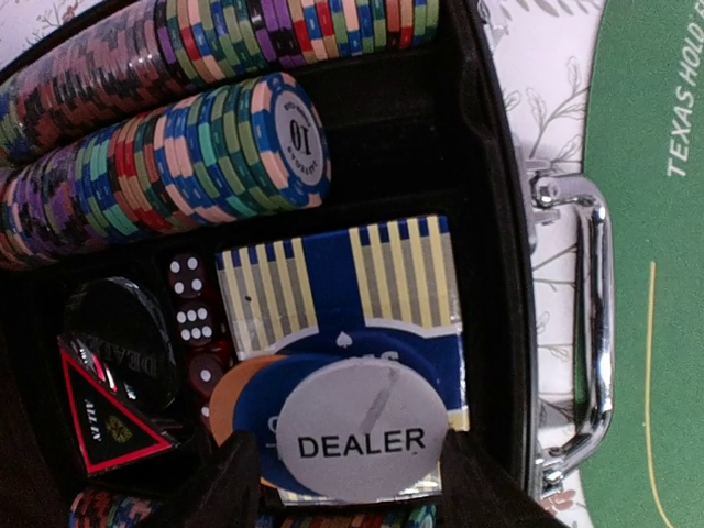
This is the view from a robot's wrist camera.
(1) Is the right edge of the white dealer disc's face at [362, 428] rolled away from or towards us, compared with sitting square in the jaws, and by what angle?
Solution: 2° towards
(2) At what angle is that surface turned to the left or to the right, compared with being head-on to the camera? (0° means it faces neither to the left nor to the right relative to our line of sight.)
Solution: 0°
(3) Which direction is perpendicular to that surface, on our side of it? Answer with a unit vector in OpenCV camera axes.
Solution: x=-0.03, y=0.05, z=-1.00
